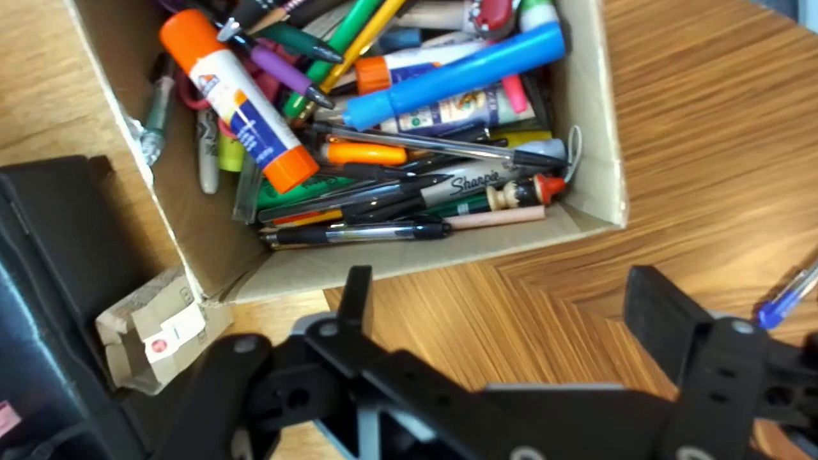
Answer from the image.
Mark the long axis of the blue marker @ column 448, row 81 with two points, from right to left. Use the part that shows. column 562, row 38 and column 344, row 121
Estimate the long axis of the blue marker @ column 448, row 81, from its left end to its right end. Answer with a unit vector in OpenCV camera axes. (0.93, -0.30, -0.19)
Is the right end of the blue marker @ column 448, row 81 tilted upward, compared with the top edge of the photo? Yes
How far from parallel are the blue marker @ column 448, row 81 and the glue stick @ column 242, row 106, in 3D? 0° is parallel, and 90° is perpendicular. 73 degrees
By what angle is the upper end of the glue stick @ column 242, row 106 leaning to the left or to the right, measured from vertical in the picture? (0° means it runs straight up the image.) 38 degrees to the left
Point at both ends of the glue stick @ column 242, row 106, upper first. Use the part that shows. column 172, row 16 and column 301, row 182
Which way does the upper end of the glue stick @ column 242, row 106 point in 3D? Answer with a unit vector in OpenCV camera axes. (-0.60, -0.80, -0.11)
